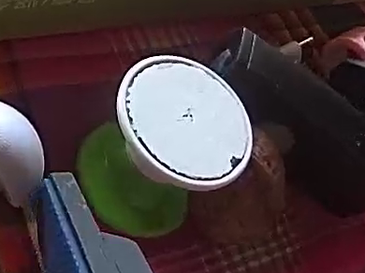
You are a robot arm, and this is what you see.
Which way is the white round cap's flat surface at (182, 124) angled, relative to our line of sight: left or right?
Right.
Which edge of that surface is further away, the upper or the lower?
Upper.
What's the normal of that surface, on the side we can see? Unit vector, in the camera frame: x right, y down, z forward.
x=0.45, y=-0.51, z=-0.74
